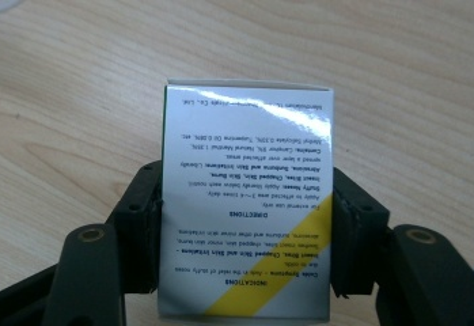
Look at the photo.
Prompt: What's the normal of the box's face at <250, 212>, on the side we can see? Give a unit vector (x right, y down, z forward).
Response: [0.06, -0.09, -0.99]

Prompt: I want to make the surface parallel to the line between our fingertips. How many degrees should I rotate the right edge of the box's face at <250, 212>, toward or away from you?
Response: Turn it away from me by 2 degrees.

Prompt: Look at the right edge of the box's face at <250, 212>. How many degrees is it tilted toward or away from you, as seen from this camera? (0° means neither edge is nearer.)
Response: Away from me by 6 degrees.

